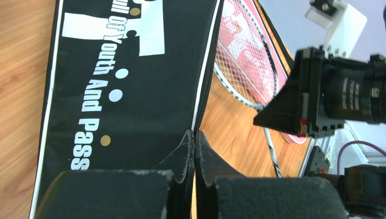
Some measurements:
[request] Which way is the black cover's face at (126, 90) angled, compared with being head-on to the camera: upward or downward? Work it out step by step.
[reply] Normal (right, down, forward): (-0.20, -0.30, -0.93)
Result: Upward.
